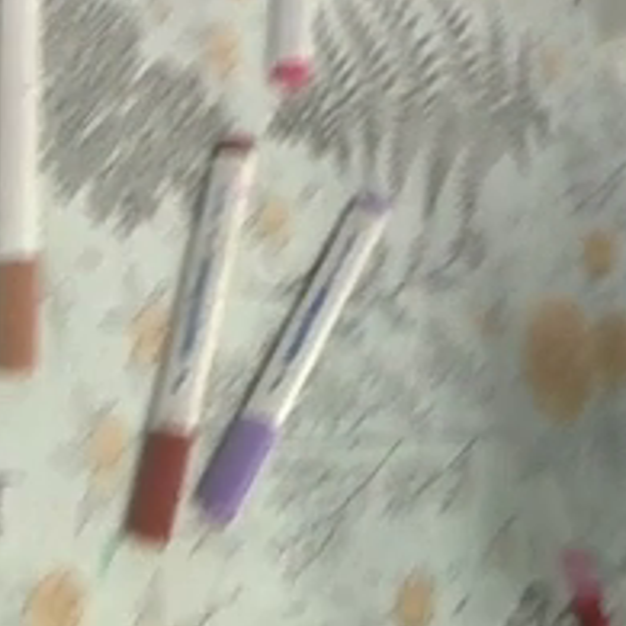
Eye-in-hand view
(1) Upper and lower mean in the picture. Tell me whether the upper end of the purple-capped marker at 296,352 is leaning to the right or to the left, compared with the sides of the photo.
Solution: To the right.
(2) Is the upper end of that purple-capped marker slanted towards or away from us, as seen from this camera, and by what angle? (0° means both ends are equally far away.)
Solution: 29° away from us.
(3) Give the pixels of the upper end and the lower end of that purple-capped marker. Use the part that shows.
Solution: 379,195 and 207,521
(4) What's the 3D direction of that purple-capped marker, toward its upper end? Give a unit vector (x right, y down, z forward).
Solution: [0.41, -0.76, 0.51]
